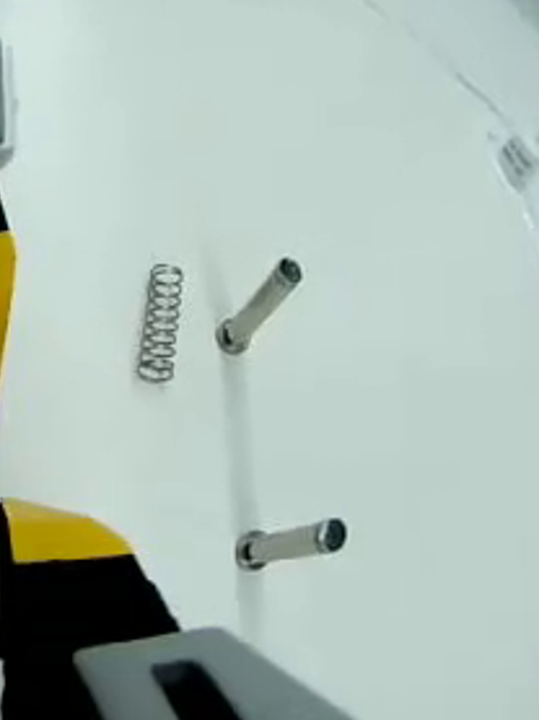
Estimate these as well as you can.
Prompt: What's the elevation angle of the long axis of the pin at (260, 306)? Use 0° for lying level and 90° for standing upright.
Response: 89°

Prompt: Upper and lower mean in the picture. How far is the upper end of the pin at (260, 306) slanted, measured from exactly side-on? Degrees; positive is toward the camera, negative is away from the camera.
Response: 52

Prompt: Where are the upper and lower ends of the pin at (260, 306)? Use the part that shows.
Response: (297, 263) and (221, 348)

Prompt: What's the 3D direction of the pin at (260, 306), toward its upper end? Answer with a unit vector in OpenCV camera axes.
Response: (0.46, -0.37, -0.81)

